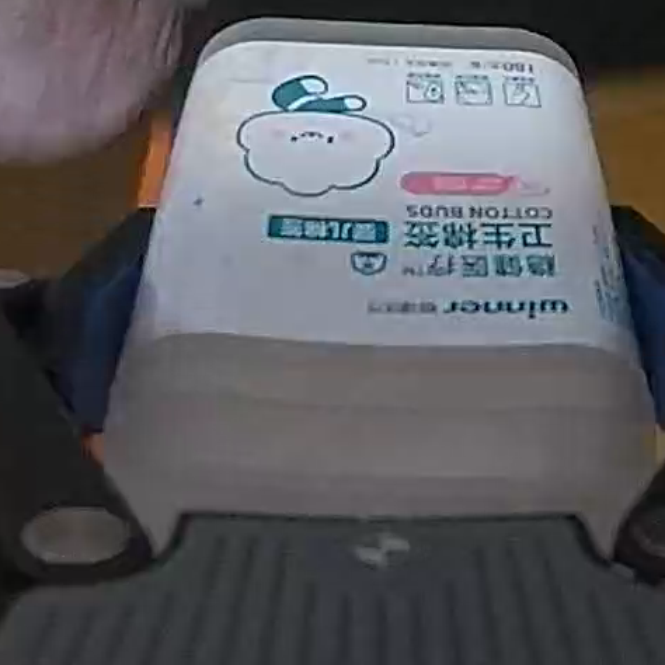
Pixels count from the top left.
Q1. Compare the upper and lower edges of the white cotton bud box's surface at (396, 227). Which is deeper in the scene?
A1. Upper.

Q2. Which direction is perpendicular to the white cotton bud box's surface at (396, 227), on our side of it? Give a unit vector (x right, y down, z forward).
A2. [-0.02, -0.59, -0.80]

